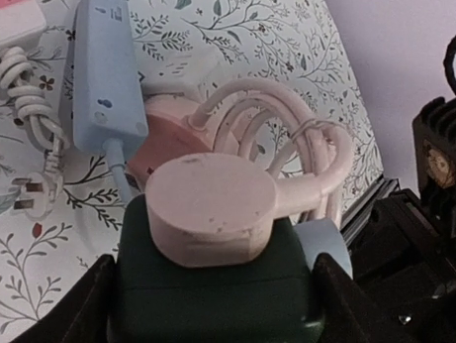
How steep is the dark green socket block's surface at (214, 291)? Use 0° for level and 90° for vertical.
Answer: 48 degrees
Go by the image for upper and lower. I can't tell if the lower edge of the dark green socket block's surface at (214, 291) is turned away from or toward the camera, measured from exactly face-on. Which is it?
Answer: Toward
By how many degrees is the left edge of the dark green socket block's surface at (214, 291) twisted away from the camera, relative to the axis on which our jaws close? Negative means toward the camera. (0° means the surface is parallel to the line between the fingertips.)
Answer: -3
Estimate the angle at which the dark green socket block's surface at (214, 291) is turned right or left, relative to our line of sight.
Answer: Right by 3 degrees
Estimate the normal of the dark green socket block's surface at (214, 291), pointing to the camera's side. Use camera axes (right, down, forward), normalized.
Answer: [0.07, -0.69, -0.72]
